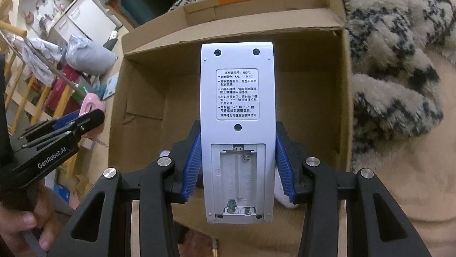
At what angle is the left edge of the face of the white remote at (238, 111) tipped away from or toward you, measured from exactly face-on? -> 3° away
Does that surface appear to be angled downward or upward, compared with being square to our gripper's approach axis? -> Up
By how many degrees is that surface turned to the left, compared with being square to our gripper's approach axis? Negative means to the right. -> 3
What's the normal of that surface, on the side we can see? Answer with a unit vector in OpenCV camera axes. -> (-0.11, 0.13, -0.99)
